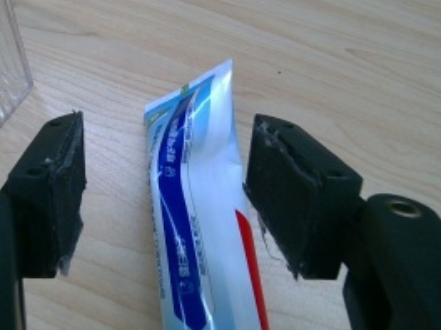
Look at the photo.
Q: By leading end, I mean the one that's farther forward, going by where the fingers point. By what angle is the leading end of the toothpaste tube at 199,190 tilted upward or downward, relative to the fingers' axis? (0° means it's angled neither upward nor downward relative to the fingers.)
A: 39° upward
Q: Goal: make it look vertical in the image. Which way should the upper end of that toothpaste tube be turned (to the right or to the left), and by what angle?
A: Turn it 7° to the right
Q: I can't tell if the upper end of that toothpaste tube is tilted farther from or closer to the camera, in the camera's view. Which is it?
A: Farther from the camera
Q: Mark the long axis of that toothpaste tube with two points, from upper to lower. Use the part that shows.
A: 184,66 and 215,329
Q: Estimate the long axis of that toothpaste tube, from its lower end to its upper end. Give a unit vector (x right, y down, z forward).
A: [-0.13, -0.88, 0.45]
